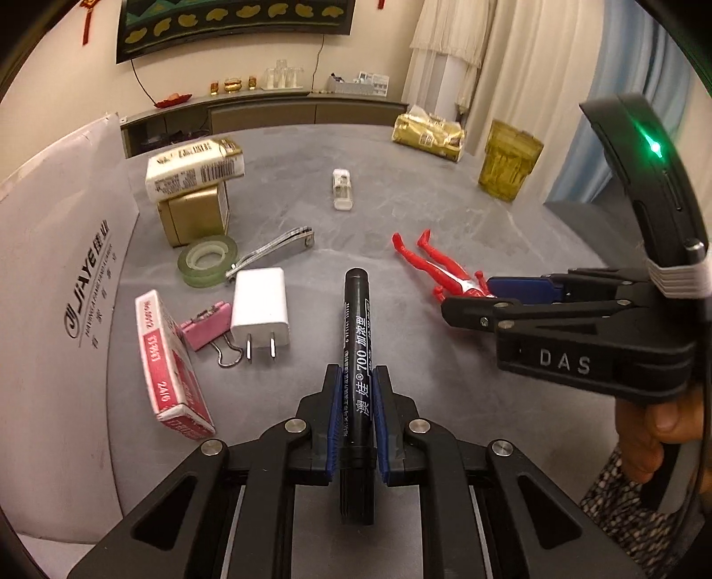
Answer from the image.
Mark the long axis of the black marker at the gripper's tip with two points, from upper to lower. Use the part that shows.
[357, 268] and [358, 524]
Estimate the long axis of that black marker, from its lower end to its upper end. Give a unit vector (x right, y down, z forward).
x=0.00, y=-0.73, z=0.69
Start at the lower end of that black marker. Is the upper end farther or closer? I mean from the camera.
farther
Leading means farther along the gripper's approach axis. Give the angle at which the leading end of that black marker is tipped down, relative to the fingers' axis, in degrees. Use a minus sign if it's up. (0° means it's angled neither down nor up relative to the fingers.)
-34
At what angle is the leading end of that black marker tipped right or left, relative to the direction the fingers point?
0°
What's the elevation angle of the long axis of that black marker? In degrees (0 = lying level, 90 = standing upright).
0°
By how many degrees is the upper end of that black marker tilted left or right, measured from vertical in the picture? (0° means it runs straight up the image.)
0°
